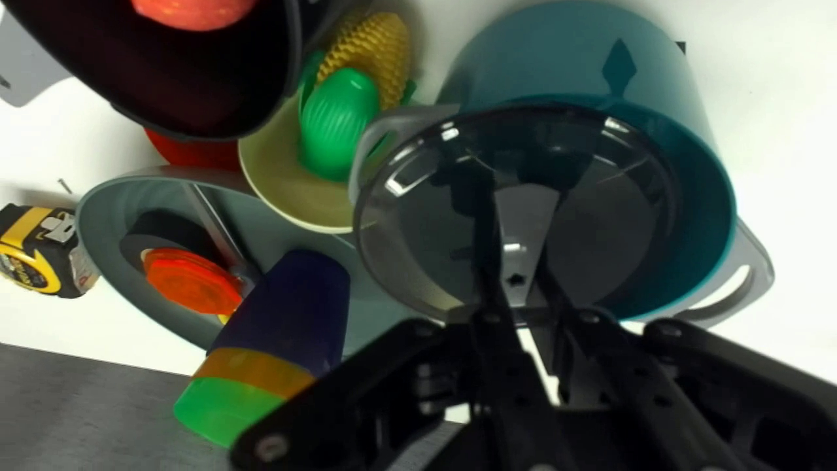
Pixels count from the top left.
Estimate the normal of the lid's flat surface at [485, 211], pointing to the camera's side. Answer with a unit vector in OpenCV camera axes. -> x=-0.05, y=0.65, z=-0.76
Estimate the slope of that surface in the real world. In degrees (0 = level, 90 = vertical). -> 12°
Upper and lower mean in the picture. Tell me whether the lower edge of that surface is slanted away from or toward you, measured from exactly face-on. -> Away from me
